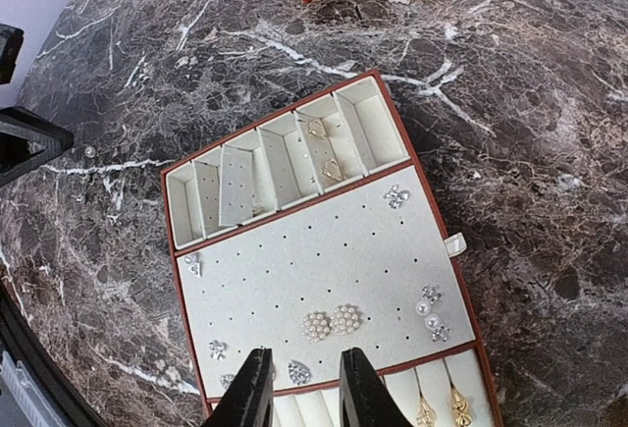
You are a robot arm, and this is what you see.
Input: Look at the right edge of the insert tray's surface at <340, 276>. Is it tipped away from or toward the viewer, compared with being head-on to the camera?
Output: toward
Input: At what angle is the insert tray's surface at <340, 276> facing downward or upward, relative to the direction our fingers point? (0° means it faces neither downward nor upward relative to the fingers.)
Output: up by 41°
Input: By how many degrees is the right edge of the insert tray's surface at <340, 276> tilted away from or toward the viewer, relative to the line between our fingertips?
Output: toward by 20°
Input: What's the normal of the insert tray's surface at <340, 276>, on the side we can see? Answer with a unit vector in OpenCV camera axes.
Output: [-0.33, -0.19, -0.92]
